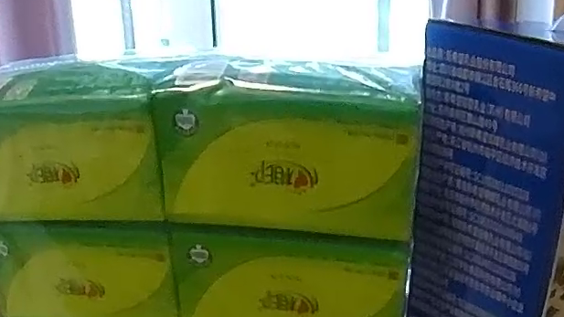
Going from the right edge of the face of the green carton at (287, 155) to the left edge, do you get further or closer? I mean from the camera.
further

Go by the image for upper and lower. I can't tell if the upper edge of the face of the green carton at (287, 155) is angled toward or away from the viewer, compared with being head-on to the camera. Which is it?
toward the viewer

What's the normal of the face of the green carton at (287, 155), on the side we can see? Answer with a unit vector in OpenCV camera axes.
[-0.19, 0.34, -0.92]

